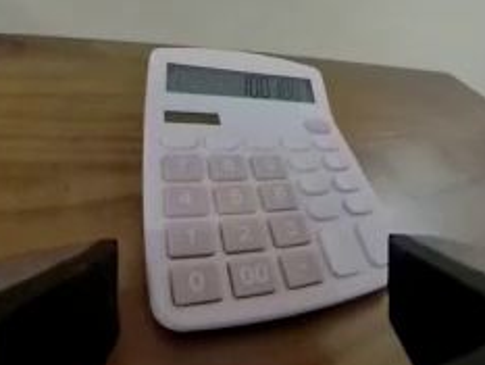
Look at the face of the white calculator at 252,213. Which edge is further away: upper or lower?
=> the upper edge
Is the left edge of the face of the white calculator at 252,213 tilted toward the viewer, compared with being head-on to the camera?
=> yes
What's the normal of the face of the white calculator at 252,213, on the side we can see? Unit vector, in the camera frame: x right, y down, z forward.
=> x=0.22, y=-0.55, z=-0.81
